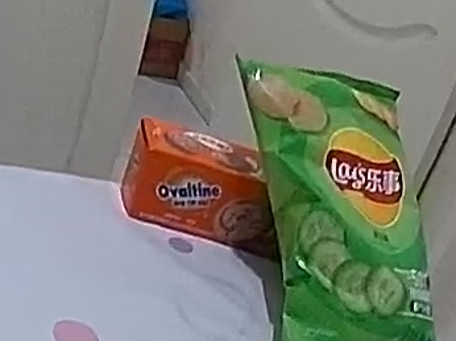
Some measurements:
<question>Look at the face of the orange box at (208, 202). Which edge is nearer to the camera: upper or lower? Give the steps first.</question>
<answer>Normal (right, down, forward): (0.15, 0.48, -0.87)
Result: upper</answer>
